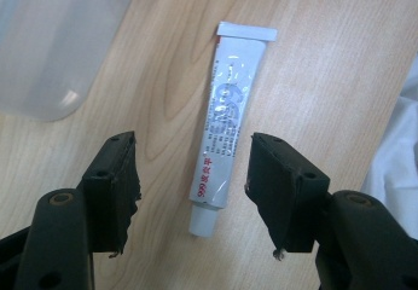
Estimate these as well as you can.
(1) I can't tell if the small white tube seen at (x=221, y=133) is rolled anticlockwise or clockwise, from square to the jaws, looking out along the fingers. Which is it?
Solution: clockwise
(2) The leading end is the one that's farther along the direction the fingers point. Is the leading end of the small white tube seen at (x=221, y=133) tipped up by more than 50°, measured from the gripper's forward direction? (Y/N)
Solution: Y
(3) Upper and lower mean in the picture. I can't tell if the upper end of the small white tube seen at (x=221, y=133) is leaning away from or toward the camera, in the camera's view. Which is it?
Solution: away
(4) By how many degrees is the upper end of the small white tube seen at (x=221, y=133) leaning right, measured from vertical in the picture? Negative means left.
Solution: 12
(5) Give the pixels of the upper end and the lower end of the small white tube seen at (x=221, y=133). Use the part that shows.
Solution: (x=244, y=24) and (x=199, y=236)
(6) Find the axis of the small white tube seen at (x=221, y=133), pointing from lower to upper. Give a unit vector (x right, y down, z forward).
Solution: [0.21, -0.96, 0.19]
